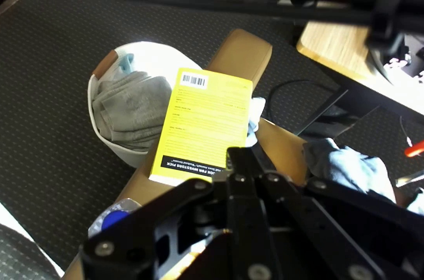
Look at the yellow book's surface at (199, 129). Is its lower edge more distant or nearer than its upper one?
nearer
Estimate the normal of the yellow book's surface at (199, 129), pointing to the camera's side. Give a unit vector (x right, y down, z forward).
(0.16, -0.39, -0.91)
